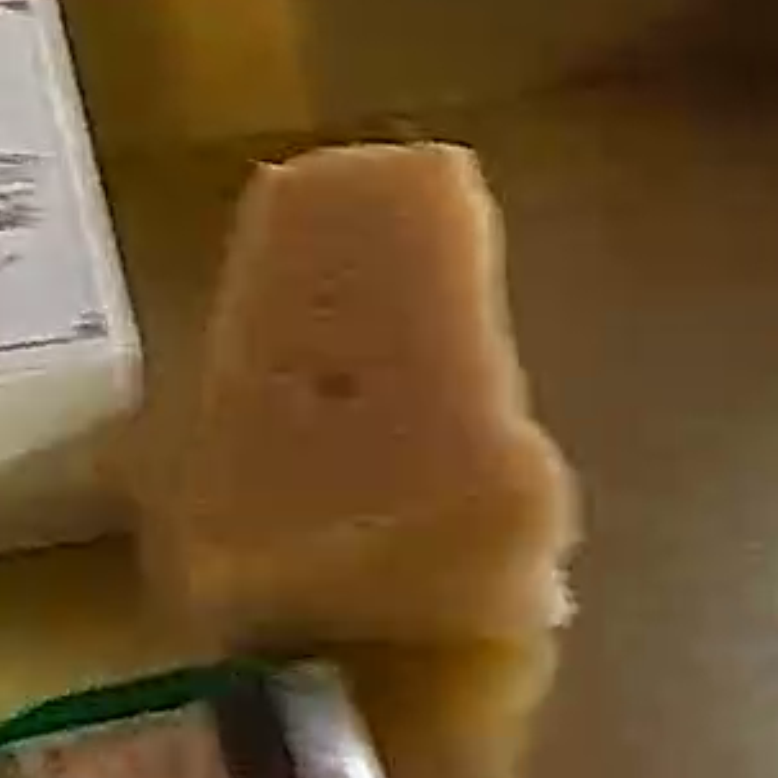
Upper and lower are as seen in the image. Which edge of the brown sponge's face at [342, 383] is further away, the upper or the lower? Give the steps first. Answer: Normal (right, down, forward): [-0.05, -0.53, -0.84]
Result: Upper.
